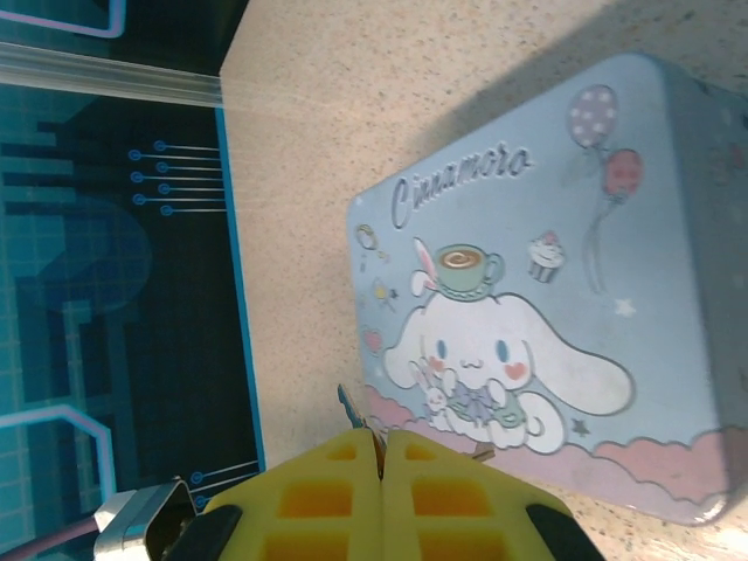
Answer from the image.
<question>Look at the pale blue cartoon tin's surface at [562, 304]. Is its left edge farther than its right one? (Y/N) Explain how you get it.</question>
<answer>Normal (right, down, forward): (-0.85, 0.08, -0.52)
Result: Y</answer>
